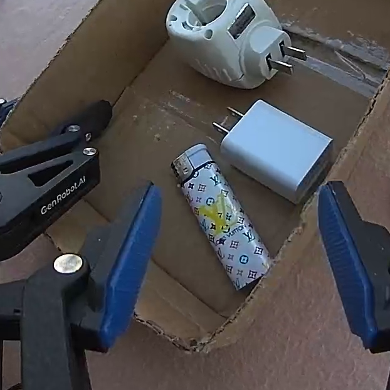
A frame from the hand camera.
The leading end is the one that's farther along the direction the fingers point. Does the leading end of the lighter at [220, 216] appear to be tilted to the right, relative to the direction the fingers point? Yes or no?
no
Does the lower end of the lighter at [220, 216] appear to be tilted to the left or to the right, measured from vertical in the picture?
to the right
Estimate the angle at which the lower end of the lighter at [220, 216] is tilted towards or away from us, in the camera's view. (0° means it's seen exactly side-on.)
towards us by 20°
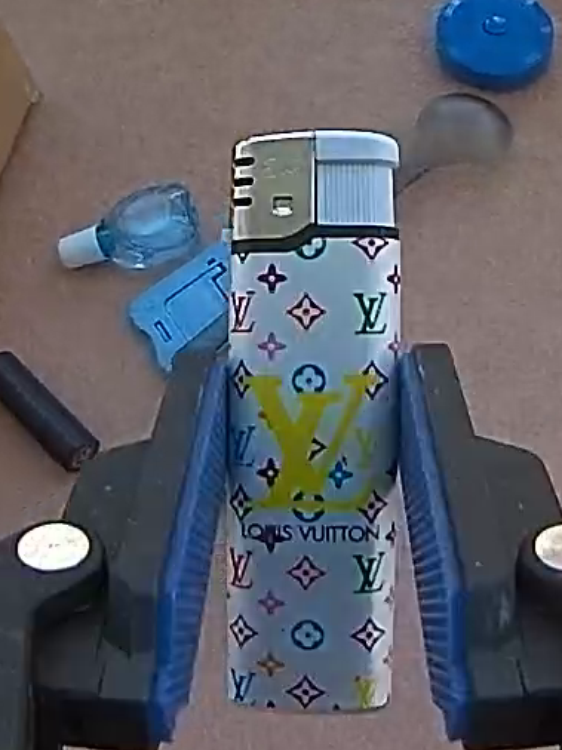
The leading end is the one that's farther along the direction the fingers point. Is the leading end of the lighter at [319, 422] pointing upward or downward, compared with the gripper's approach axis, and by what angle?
upward by 65°
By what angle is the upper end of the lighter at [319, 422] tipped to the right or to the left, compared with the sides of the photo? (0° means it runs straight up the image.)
to the right by 1°
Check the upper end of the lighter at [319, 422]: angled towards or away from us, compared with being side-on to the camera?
towards us
